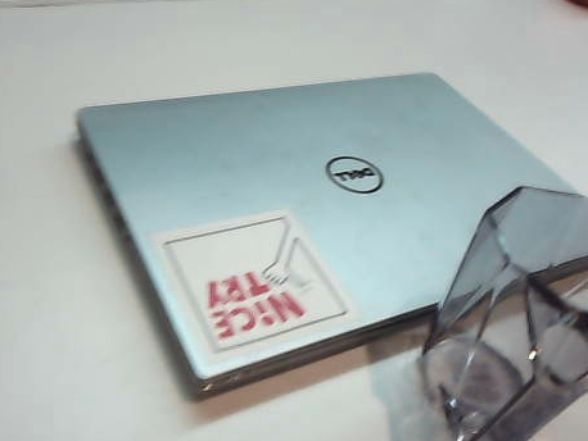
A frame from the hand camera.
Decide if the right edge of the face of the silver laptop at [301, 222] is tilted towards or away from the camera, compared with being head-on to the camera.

Away from the camera

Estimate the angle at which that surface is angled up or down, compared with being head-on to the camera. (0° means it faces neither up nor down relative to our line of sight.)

49° up

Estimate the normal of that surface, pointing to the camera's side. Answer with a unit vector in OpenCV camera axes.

(0.22, -0.73, -0.64)

